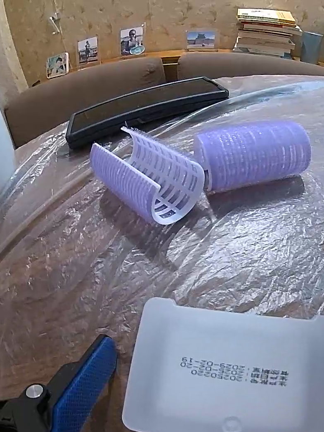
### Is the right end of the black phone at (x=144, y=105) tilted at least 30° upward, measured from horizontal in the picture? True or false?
False

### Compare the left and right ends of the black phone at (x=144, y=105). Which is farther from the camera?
Right

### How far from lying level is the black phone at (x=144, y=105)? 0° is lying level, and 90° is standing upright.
0°

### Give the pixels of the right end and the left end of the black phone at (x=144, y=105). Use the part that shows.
(x=227, y=87) and (x=65, y=136)

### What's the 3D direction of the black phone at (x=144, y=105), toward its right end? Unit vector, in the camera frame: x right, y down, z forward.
[0.93, -0.36, 0.08]

